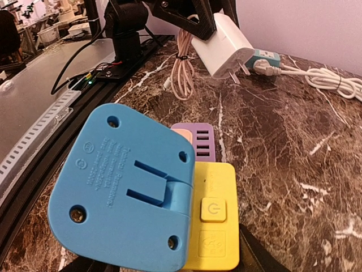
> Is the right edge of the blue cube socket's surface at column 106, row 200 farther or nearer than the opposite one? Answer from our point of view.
Farther.
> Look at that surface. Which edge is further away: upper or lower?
Upper.
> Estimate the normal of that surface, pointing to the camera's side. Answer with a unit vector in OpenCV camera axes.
(0.58, -0.52, -0.62)
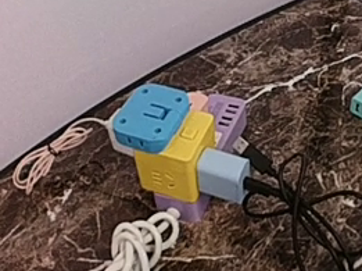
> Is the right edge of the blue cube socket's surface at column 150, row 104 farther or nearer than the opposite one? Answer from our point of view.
Nearer.
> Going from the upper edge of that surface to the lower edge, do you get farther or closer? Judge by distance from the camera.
Closer.
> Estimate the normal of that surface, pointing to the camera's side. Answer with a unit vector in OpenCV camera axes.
(-0.08, -0.68, -0.73)
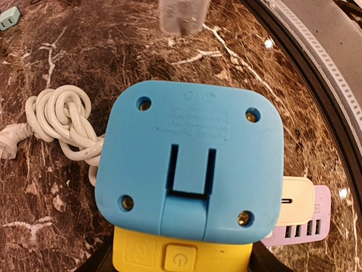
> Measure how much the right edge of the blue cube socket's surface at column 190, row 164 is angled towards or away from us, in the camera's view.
0°.
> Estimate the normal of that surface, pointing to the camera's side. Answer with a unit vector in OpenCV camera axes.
(-0.06, -0.27, -0.96)
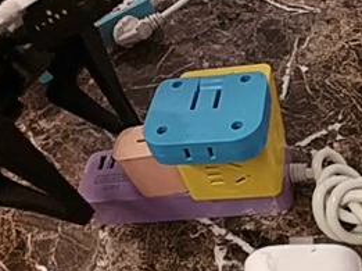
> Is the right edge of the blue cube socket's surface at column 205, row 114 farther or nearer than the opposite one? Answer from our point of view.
Nearer.
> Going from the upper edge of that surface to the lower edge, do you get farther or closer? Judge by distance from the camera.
Closer.
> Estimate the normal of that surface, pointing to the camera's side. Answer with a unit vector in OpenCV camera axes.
(-0.30, -0.67, -0.68)
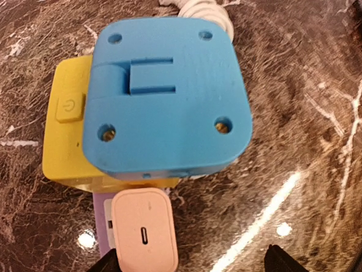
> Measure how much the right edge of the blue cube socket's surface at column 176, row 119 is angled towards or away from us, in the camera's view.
1° away.
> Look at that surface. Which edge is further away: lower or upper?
Upper.
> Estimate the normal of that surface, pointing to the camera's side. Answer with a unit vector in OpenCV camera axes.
(0.03, -0.32, -0.95)
